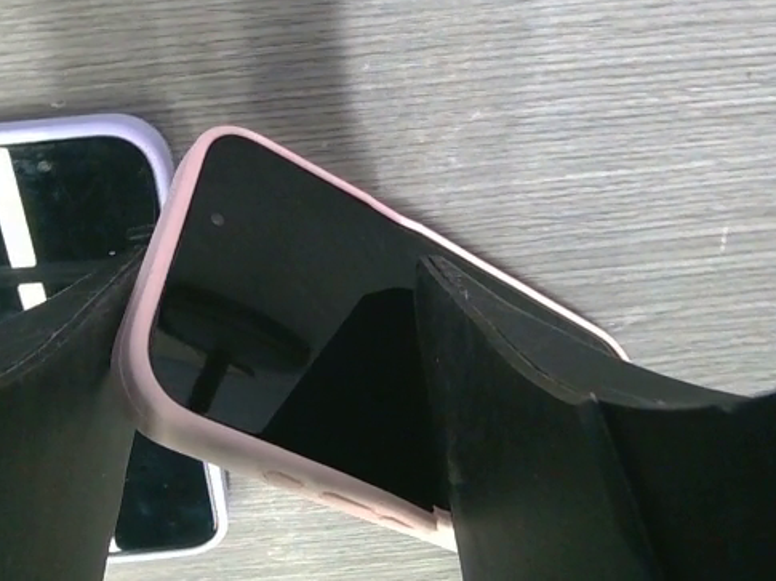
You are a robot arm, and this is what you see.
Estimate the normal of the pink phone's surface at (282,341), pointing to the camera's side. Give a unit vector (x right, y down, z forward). (0.66, -0.45, -0.60)
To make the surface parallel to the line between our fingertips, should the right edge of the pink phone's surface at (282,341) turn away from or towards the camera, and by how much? turn it 34° towards the camera
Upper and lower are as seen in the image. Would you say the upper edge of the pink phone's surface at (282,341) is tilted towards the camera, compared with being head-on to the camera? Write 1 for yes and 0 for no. 0
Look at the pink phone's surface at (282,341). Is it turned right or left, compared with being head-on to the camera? right
